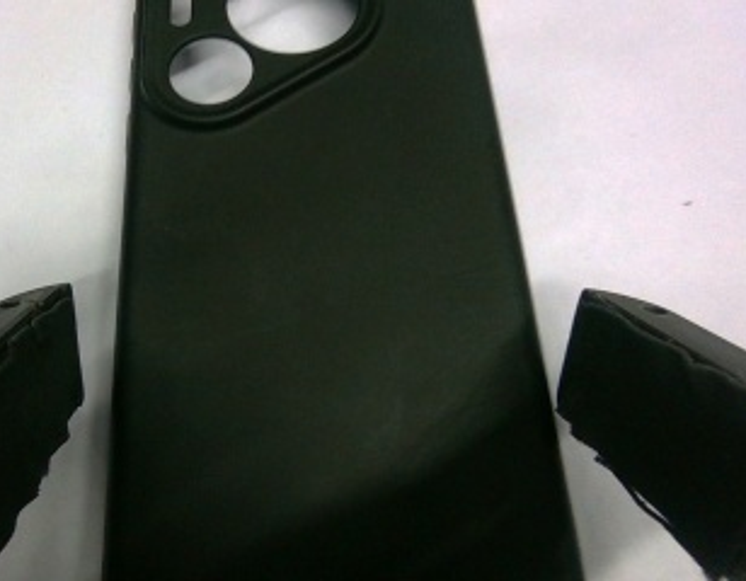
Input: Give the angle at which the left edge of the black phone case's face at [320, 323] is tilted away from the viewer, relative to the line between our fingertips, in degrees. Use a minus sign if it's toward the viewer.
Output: 2
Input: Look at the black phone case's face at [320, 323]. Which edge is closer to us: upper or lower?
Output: The lower edge
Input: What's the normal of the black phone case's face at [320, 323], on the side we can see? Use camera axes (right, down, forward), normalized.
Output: [0.14, -0.26, -0.96]
